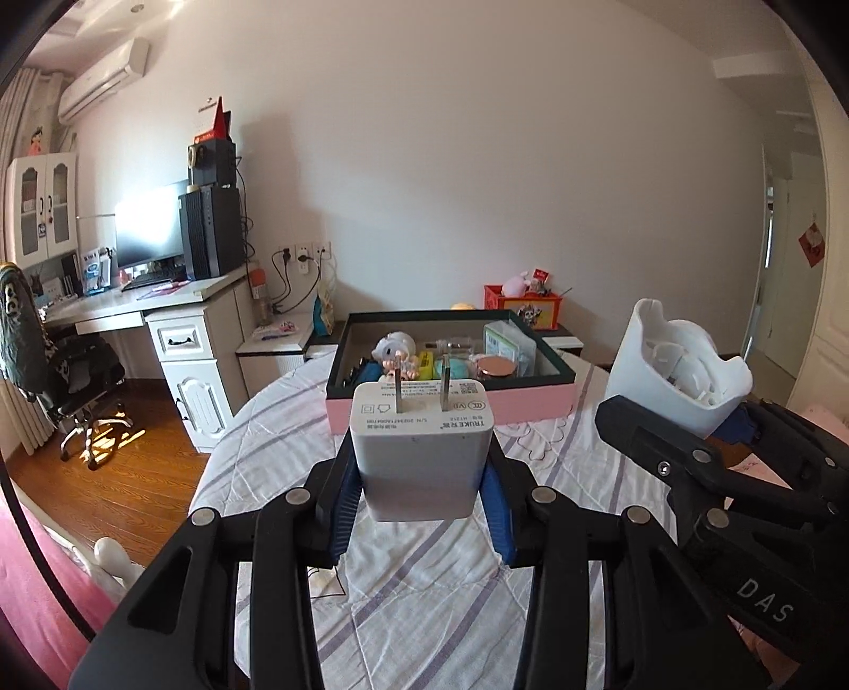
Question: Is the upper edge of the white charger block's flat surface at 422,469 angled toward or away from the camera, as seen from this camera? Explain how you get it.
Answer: Normal (right, down, forward): (0.05, 0.47, -0.88)
Result: Toward.

